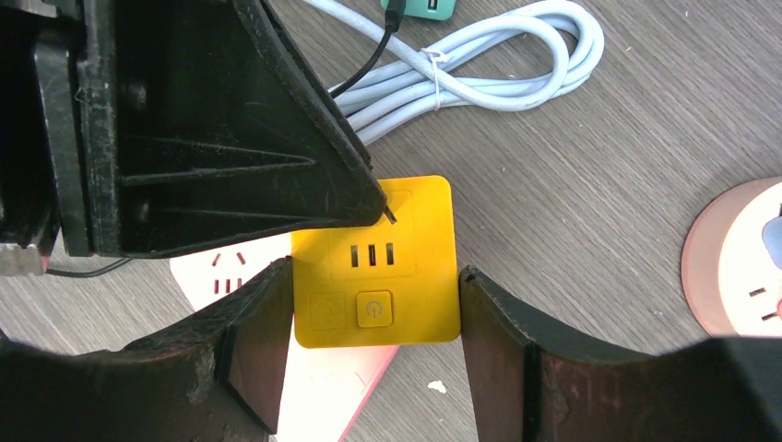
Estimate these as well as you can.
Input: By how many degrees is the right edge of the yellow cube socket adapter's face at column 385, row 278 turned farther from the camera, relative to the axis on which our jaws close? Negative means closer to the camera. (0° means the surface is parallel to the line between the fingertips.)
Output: -3
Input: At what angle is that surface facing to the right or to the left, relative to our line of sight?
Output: 2 deg left.
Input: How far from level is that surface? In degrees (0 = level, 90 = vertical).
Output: 5 deg.
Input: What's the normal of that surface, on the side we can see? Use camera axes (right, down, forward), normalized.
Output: x=-0.03, y=-0.10, z=-0.99
